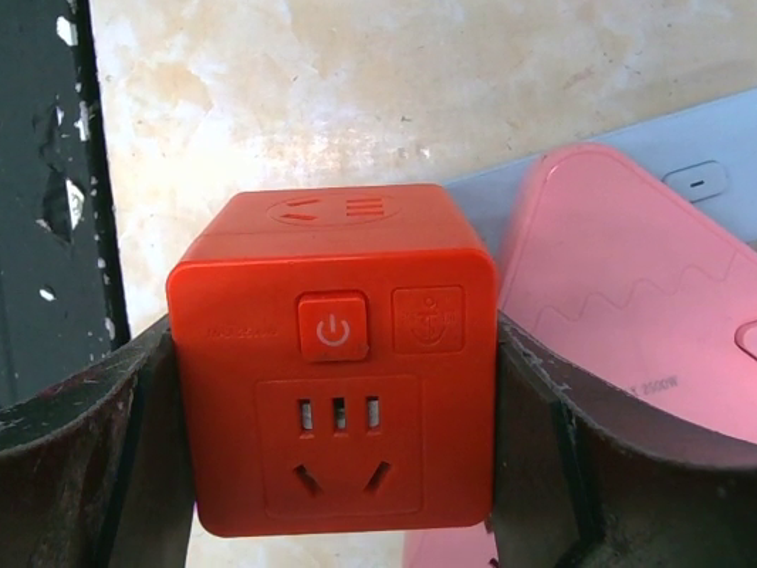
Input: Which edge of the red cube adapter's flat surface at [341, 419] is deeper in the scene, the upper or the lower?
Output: The lower edge.
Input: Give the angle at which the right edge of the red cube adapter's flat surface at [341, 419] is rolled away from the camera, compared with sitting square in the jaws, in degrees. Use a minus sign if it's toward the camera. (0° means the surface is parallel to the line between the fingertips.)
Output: 1
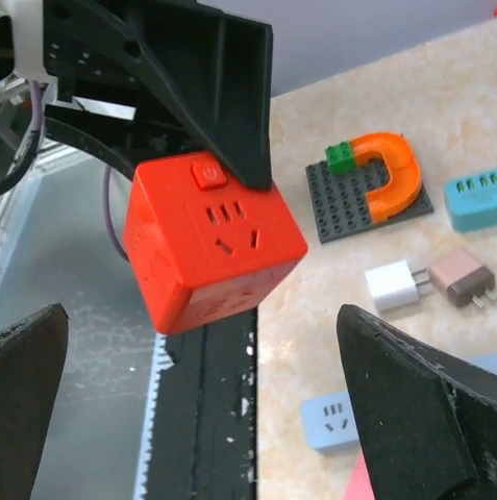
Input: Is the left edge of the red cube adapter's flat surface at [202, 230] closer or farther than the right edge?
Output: Closer.
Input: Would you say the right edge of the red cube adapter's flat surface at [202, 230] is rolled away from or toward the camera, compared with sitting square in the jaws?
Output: Away from the camera.
